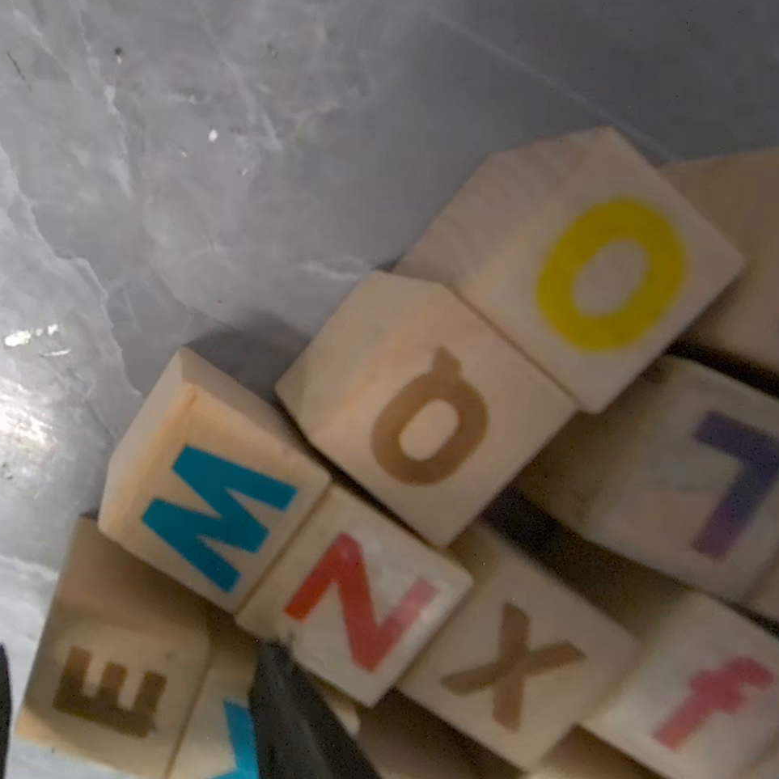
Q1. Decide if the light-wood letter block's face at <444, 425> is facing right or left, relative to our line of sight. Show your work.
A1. Normal (right, down, forward): [0.36, 0.26, -0.90]
Result: Right

